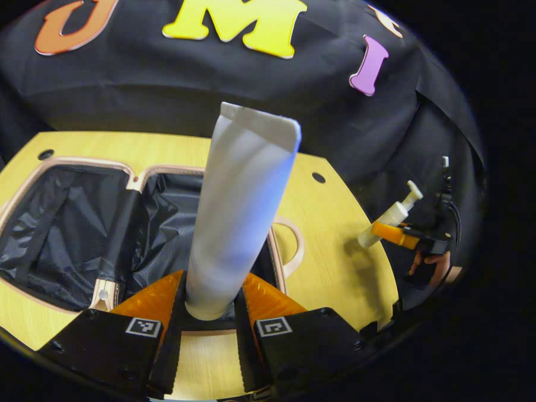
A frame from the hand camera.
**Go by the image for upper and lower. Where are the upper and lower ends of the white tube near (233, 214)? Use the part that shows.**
(259, 108) and (199, 319)

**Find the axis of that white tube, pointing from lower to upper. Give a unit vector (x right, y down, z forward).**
[0.27, -0.90, -0.35]

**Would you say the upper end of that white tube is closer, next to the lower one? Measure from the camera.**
Yes

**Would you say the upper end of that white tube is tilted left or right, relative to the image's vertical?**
Right

